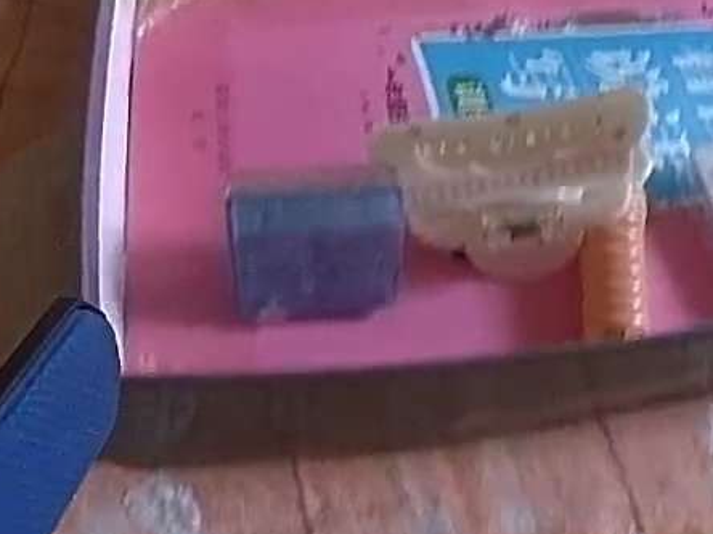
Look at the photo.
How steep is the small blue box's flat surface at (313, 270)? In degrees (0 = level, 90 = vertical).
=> 76 degrees
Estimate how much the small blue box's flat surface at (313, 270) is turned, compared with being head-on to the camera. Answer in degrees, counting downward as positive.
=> 40
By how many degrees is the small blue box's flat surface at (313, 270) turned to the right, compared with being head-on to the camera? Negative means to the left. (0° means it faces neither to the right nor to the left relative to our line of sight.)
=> 10
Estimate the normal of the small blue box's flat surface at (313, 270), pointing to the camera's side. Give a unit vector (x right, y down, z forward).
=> x=0.17, y=0.63, z=-0.76
